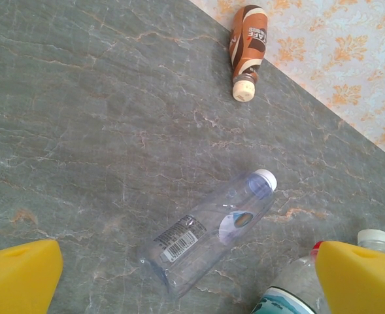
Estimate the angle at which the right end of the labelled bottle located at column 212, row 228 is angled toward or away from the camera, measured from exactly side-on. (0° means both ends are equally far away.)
34° away
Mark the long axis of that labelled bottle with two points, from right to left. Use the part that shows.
column 271, row 173 and column 151, row 287
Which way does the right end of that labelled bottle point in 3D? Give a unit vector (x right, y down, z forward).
x=0.67, y=-0.44, z=0.60
